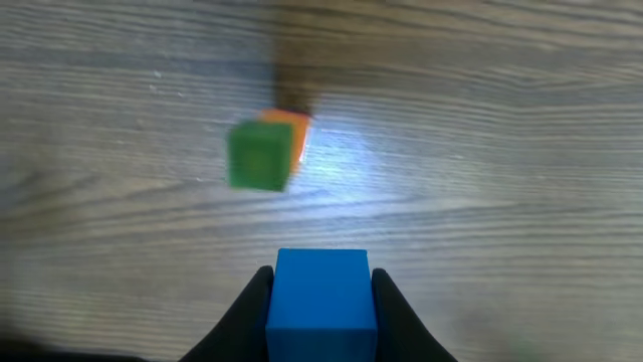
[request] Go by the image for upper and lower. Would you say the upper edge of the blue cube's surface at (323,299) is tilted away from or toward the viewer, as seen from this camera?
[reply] away
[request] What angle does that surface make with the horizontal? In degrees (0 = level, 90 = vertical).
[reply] 75°
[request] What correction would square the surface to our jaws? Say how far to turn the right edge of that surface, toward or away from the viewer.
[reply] turn it toward the viewer by 1°
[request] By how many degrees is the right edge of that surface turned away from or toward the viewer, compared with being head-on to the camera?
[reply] away by 3°
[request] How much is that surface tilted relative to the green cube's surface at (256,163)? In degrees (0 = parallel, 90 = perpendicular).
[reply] 75°
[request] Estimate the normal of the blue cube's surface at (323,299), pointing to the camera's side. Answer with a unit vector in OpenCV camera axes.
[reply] x=0.04, y=-0.81, z=-0.59
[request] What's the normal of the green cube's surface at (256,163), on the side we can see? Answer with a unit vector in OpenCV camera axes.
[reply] x=-0.07, y=0.35, z=-0.93
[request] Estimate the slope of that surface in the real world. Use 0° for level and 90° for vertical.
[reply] 2°
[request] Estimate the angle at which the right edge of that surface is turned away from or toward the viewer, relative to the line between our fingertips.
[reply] toward by 3°
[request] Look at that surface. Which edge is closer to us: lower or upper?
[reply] upper
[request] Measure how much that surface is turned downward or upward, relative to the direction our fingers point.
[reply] up by 7°
